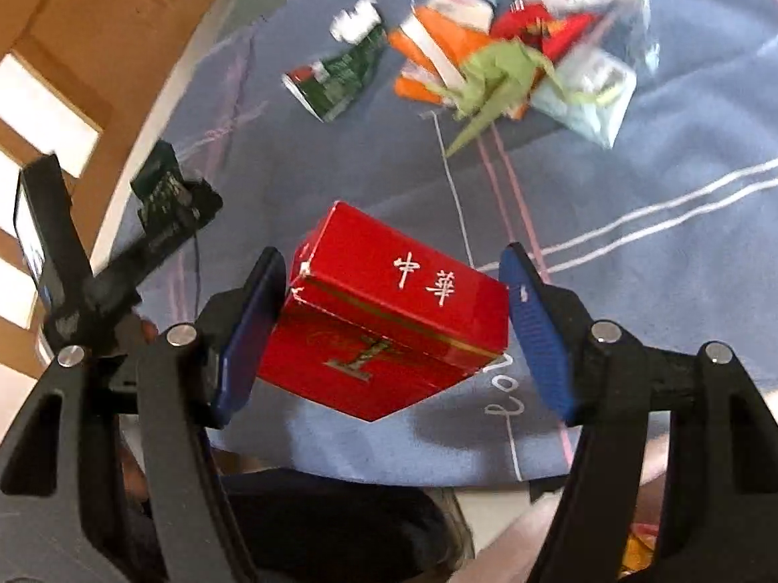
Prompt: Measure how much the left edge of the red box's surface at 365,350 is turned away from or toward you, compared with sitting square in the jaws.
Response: 7 degrees away

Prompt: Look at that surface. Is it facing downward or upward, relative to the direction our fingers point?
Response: Down

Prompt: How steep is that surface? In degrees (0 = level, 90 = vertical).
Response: 68 degrees

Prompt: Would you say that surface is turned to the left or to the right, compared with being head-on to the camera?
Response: Left

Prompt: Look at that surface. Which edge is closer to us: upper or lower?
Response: Upper

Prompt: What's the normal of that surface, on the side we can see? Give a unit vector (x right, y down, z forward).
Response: x=-0.14, y=0.77, z=-0.63

